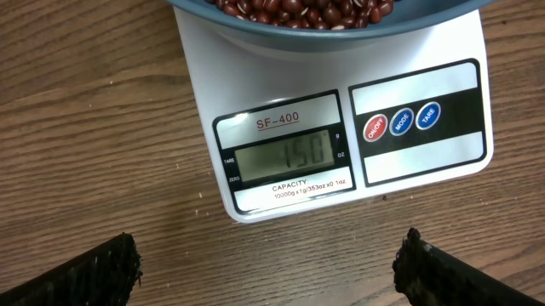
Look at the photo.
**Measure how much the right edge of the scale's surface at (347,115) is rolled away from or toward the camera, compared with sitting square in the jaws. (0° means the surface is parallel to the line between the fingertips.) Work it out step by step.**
Normal (right, down, forward): (0.00, 0.16, -0.99)
Line between the fingertips: (1.00, 0.01, 0.00)
Result: 0°.

